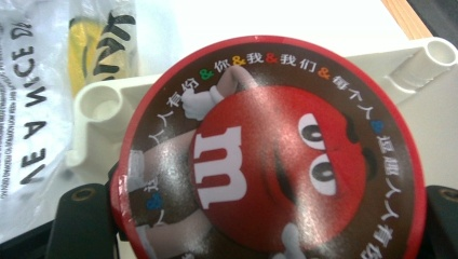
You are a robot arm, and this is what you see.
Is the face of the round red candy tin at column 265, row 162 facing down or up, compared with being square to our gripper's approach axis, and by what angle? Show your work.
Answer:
Normal (right, down, forward): [-0.01, -0.28, -0.96]
Fingers: [-0.01, -0.31, 0.95]
Result: up by 34°
